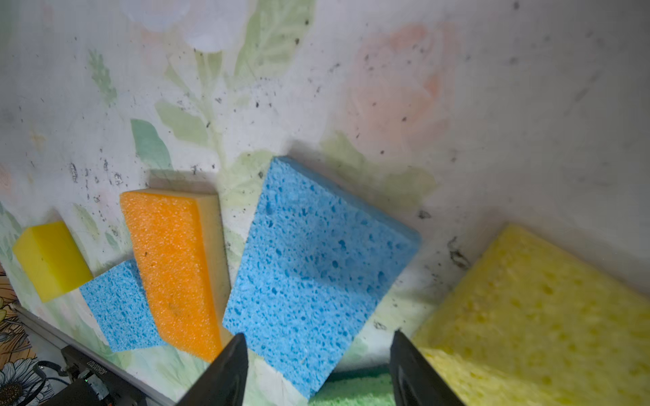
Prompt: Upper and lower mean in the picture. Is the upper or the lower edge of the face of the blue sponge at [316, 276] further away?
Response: The lower edge.

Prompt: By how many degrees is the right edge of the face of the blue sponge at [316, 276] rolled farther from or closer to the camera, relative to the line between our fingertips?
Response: Closer to the camera by 24°.

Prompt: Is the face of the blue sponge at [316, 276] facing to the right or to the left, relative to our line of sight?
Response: To the left.

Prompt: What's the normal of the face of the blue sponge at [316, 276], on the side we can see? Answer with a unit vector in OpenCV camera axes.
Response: x=-0.38, y=0.25, z=-0.89

